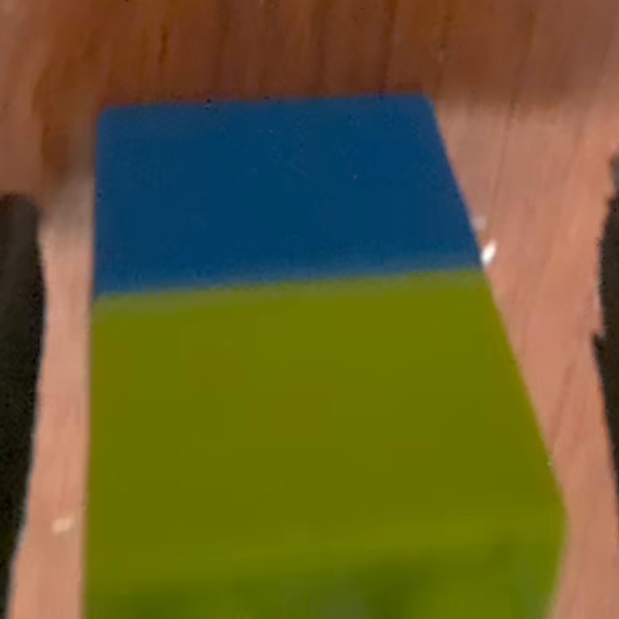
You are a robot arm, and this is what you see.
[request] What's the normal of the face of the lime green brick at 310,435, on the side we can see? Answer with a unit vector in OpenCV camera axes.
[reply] (0.05, -0.65, -0.76)
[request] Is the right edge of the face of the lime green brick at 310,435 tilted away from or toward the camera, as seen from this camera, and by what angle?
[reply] Away by 4 degrees
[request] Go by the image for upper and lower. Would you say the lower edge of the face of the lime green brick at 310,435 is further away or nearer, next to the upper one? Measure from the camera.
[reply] Nearer
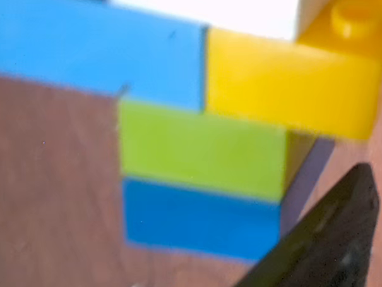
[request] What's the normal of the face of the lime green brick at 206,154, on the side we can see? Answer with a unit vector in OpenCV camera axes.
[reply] (-0.52, 0.60, -0.61)
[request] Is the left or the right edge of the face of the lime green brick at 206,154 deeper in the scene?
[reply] Left
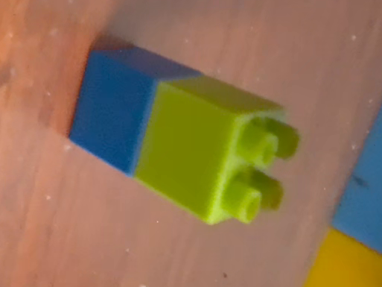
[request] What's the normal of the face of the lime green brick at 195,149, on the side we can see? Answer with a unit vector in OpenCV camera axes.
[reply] (-0.16, 0.30, -0.94)
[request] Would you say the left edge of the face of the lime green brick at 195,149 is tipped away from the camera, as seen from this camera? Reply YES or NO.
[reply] YES
